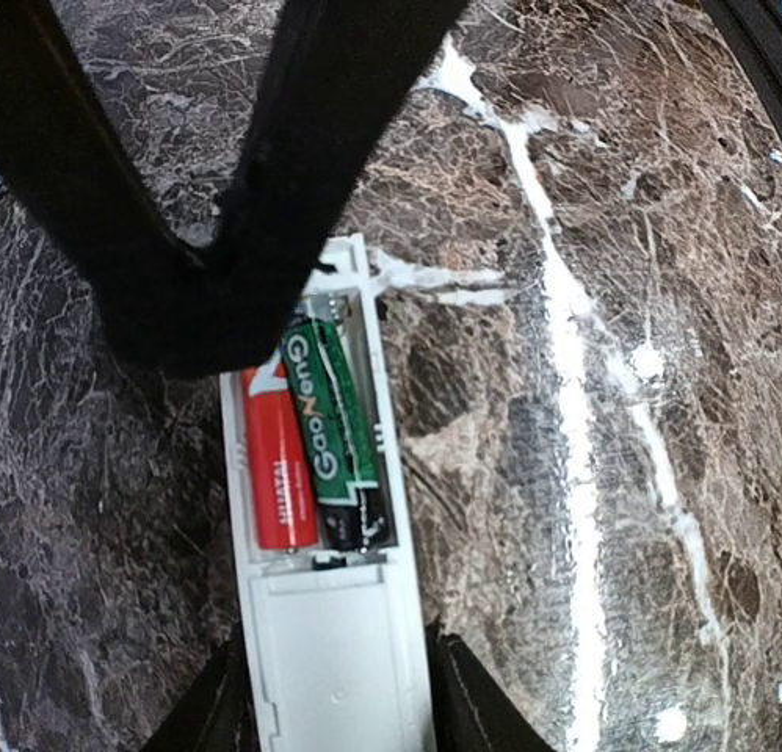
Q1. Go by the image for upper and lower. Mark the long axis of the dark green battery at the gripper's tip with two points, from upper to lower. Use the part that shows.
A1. (307, 301) and (361, 550)

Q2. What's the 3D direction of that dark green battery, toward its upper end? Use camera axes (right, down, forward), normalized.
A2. [-0.24, -0.95, 0.22]

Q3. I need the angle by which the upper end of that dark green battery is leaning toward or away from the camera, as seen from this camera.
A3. 10 degrees away from the camera

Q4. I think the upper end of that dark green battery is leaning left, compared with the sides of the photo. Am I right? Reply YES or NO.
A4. YES

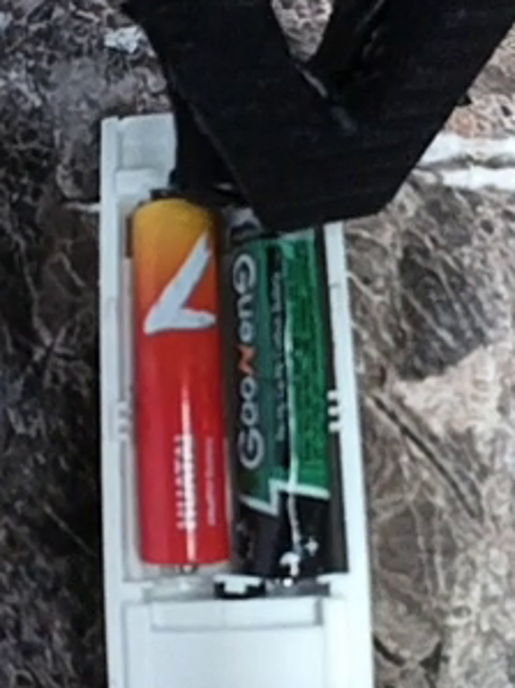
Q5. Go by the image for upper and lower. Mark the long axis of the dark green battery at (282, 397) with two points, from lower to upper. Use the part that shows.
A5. (283, 577) and (280, 216)

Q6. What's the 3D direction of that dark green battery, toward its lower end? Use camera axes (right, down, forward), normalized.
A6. [0.01, 0.98, -0.22]

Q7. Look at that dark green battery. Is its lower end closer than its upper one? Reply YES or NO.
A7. YES

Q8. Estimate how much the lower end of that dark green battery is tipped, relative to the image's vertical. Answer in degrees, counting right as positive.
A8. 1

